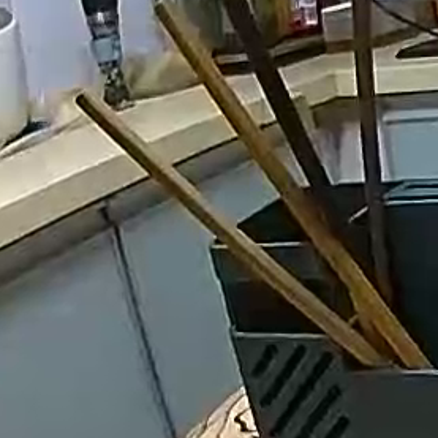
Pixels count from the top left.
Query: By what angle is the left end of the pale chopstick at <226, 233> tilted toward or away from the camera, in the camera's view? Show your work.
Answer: Ends: left <78, 94>; right <381, 367>
Axis, right to left (right, down, forward): [-0.75, -0.66, -0.08]
Result: toward the camera by 6°
